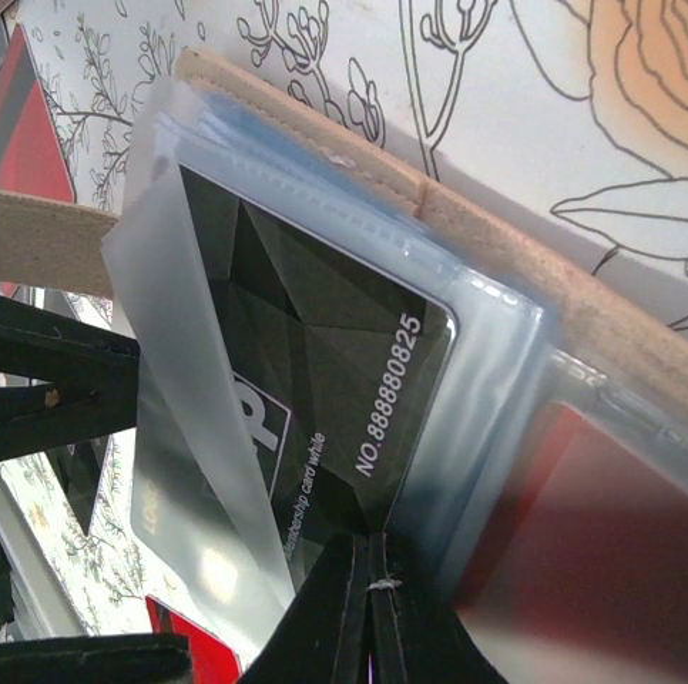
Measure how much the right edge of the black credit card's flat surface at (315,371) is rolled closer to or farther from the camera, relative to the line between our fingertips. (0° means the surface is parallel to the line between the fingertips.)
Closer to the camera by 33°
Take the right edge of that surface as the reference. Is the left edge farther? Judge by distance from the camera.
Yes
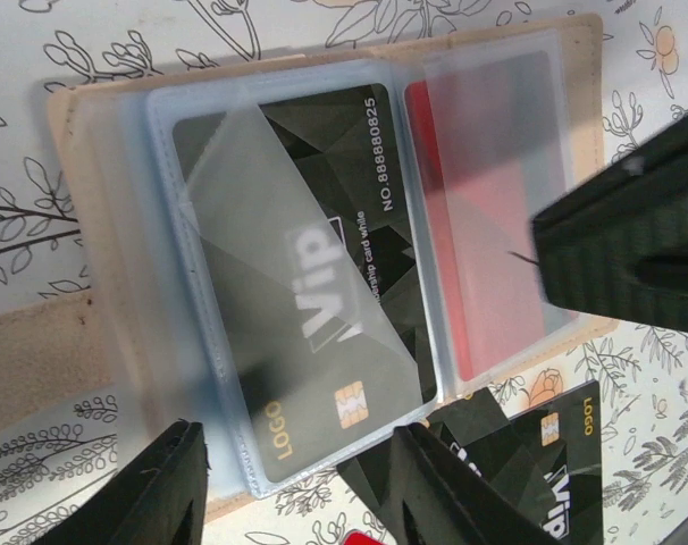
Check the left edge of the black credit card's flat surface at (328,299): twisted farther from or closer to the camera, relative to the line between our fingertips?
Closer to the camera
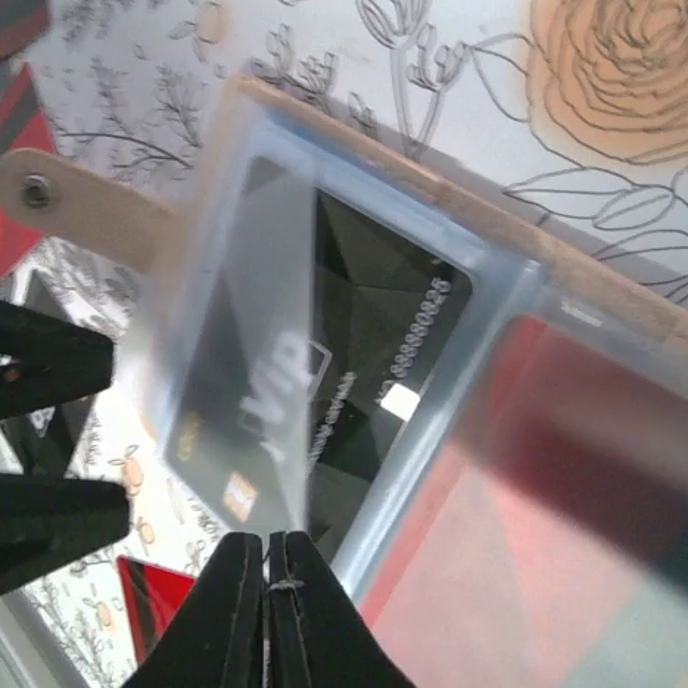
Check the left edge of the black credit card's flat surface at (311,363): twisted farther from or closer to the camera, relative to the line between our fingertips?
Farther from the camera
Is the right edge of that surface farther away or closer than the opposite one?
Closer
